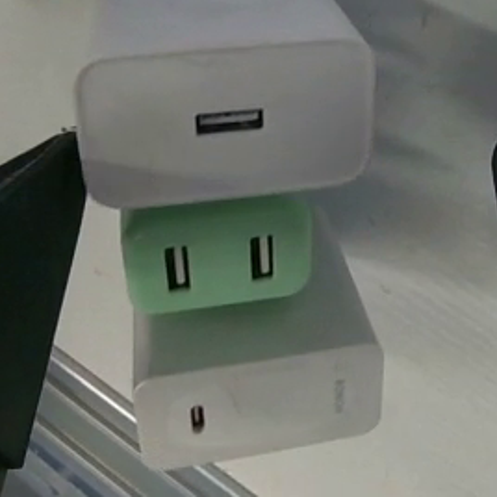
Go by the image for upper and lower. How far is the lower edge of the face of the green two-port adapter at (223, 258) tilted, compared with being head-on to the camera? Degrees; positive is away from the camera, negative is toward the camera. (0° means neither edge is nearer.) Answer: 32
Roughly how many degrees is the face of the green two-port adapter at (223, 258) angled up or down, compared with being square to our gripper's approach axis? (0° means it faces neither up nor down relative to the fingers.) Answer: 33 degrees up
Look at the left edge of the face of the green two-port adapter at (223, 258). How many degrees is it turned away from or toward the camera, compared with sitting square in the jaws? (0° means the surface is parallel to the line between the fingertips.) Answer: 9 degrees toward
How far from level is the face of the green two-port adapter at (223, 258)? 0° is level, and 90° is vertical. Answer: 35 degrees
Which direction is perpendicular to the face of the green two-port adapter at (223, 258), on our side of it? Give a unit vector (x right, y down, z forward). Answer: x=0.10, y=0.52, z=-0.85
